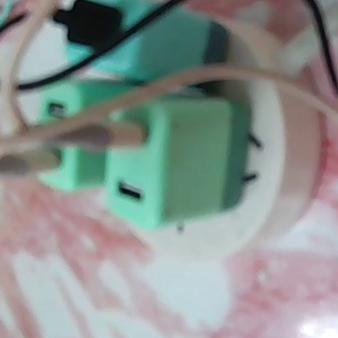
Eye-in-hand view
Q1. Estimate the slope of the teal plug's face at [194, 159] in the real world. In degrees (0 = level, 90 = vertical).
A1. 89°

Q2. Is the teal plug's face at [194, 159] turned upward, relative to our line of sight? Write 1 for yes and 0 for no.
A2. 0

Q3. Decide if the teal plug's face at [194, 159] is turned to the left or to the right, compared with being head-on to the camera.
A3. right

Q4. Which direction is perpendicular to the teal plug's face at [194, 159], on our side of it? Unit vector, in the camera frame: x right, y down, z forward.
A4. (0.69, 0.24, -0.68)

